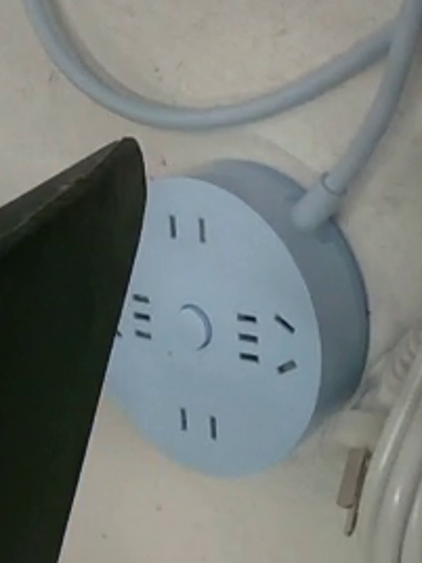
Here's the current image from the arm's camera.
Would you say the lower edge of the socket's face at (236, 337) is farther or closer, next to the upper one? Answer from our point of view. Farther
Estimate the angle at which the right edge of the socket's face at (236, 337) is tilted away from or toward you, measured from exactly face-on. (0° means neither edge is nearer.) 39 deg toward
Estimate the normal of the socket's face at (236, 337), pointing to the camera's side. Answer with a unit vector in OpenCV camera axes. (-0.62, 0.27, -0.74)
